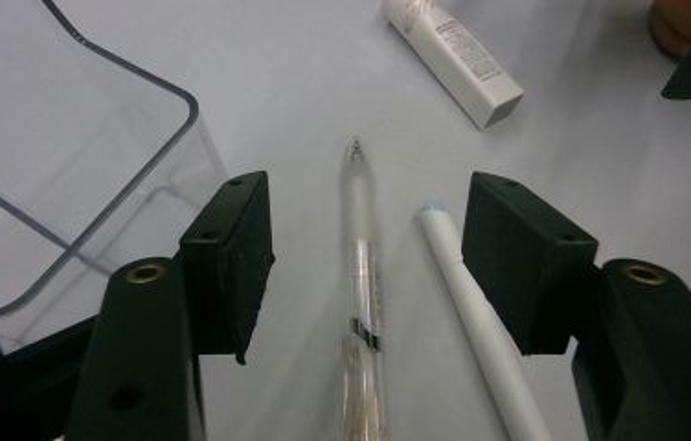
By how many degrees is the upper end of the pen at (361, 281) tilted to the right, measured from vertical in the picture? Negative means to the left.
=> -2
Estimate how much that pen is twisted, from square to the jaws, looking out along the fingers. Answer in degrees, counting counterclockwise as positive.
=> 1
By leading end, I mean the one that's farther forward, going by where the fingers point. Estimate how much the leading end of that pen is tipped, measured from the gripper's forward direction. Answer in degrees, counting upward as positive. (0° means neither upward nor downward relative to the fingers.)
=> 47
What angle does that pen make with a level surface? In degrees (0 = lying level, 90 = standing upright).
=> 0 degrees
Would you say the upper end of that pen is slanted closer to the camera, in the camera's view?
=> No
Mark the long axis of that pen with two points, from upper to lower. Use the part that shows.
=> (356, 138) and (367, 440)
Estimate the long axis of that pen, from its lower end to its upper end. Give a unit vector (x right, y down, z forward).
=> [-0.02, -0.91, 0.41]
